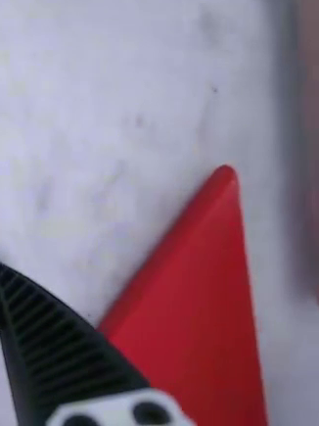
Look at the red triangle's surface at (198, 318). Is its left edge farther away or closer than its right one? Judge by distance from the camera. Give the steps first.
Normal (right, down, forward): x=0.33, y=0.24, z=-0.91
Result: Closer.
